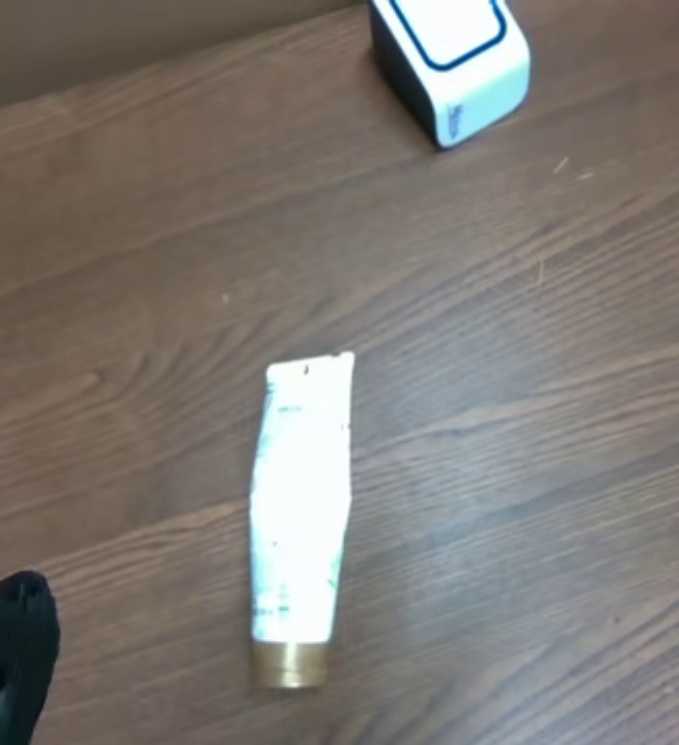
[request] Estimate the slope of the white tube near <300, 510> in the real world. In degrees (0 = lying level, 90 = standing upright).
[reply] 6°
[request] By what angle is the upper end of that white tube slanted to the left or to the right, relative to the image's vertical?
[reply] 3° right
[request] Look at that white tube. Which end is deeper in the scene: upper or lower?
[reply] Upper
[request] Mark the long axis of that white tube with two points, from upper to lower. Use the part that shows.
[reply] <308, 350> and <292, 686>
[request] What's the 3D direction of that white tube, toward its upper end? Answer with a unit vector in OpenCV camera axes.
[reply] [0.03, -0.92, 0.38]
